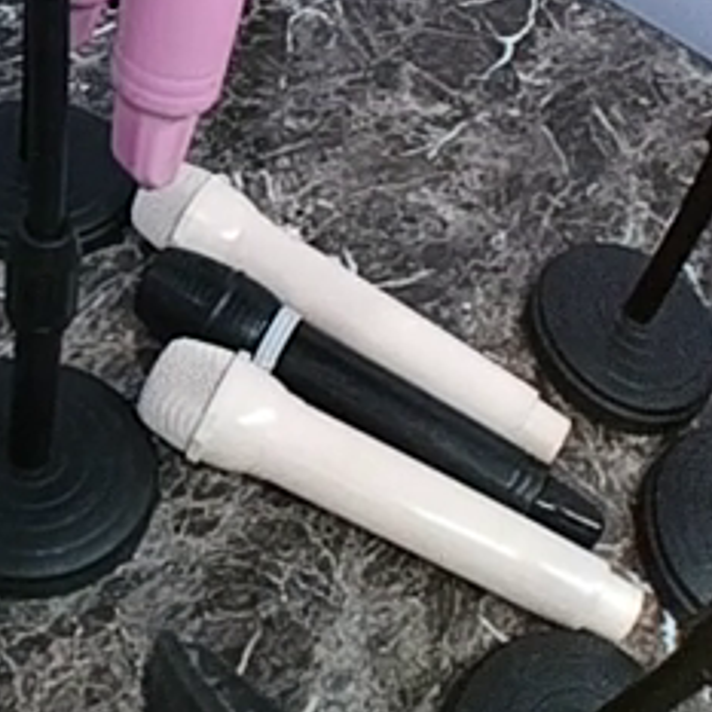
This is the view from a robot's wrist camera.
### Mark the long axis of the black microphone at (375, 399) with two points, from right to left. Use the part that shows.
(602, 535) and (146, 268)

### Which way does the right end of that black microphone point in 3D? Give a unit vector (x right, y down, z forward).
(0.87, 0.49, 0.01)

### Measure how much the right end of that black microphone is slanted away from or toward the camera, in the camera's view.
3° away from the camera

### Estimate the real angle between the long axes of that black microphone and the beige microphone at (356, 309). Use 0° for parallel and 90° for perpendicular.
4°

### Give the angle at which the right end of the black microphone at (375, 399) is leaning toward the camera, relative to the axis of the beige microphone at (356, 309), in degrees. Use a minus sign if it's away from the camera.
-2

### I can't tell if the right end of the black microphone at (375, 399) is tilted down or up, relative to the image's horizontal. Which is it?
down

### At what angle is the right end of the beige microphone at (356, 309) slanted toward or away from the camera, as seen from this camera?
3° toward the camera

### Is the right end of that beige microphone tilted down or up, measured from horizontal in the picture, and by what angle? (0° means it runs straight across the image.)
33° down

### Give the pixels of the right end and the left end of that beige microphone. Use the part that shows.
(562, 445) and (147, 180)

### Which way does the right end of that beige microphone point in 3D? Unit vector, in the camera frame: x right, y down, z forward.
(0.85, 0.53, -0.02)

